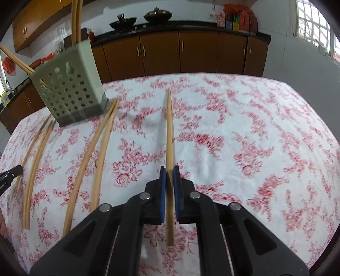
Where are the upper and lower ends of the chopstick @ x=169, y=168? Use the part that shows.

x=169, y=88 and x=170, y=246

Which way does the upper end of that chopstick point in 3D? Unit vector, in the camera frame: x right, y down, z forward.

(-0.01, -0.73, 0.68)

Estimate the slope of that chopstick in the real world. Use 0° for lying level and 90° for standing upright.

2 degrees

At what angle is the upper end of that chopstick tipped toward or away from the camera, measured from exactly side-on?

45 degrees away

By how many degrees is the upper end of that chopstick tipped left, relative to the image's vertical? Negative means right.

0

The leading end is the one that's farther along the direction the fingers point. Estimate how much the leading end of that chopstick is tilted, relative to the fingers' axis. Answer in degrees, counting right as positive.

0

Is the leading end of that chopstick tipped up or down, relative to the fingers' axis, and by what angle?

32 degrees up

